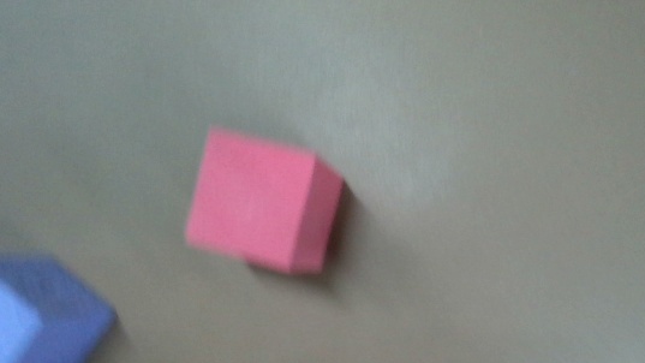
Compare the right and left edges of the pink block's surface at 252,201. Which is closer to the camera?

the right edge

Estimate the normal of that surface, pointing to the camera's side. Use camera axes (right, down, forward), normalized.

[-0.24, -0.16, -0.96]

